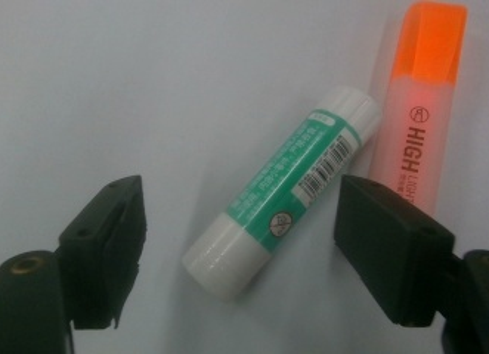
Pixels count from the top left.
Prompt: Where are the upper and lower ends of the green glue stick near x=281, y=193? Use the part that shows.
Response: x=366, y=94 and x=202, y=285

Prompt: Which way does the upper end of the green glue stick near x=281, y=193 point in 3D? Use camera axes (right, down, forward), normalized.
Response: x=0.65, y=-0.74, z=0.17

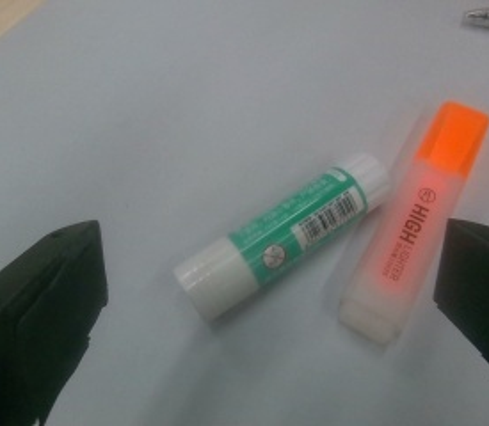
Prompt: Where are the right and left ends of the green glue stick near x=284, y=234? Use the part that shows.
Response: x=383, y=167 and x=189, y=299

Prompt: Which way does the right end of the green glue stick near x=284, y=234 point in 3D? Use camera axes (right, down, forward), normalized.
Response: x=0.82, y=-0.53, z=0.22

